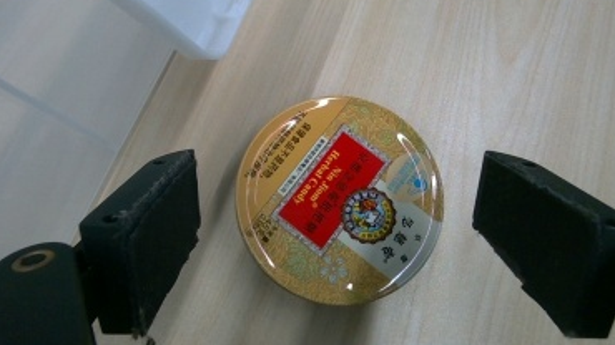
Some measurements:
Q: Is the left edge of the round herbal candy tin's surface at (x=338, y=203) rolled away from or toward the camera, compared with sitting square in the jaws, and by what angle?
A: 3 degrees toward the camera
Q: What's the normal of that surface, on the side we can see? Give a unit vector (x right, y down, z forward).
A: x=0.06, y=-0.19, z=-0.98
